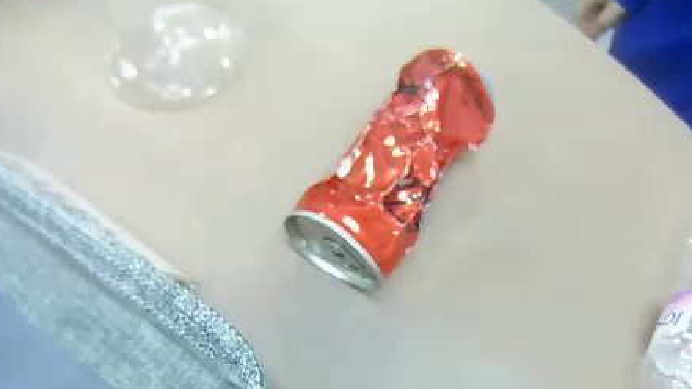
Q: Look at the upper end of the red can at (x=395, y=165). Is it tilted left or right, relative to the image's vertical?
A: Right
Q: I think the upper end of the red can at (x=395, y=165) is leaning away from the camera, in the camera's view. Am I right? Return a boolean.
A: True
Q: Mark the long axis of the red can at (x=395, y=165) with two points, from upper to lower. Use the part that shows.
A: (x=470, y=61) and (x=323, y=271)
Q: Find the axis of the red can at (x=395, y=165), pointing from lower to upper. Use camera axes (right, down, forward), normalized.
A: [0.51, -0.72, 0.48]
